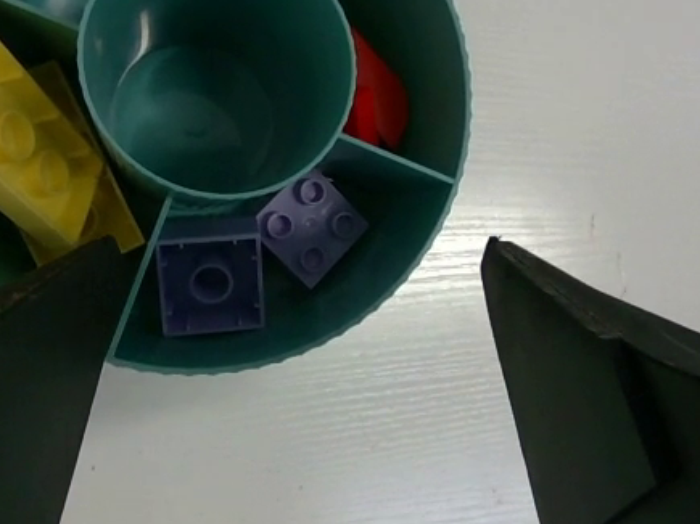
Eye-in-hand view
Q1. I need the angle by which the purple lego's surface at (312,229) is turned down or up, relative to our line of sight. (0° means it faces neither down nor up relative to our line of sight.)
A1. down by 3°

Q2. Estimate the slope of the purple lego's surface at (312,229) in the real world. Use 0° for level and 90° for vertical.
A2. 4°

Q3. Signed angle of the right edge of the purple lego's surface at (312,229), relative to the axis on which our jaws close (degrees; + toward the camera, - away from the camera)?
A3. -14

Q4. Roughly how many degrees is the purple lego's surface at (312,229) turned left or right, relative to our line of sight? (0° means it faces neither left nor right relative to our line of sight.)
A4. right by 13°

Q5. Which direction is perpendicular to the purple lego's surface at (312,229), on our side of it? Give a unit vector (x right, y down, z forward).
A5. (0.28, 0.09, -0.96)

